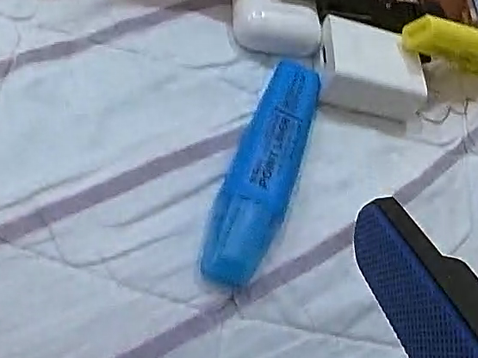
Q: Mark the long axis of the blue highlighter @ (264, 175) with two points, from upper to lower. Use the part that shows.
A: (300, 63) and (222, 285)
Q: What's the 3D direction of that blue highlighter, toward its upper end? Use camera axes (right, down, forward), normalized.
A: [0.30, -0.80, 0.51]
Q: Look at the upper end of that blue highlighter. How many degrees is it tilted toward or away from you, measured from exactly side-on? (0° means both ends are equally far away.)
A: 34 degrees away from me
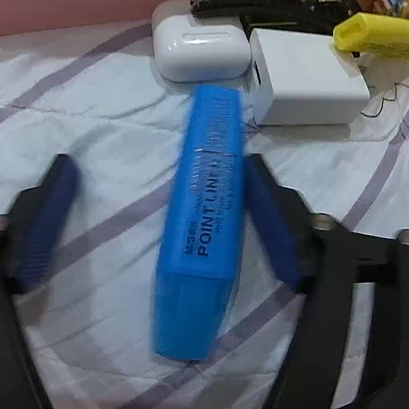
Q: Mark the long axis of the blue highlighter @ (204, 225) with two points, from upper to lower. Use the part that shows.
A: (219, 85) and (181, 361)
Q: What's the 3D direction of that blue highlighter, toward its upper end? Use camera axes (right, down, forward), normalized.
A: [0.11, -0.96, 0.26]
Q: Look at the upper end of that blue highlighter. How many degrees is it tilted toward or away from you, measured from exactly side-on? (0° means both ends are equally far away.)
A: 14 degrees away from me
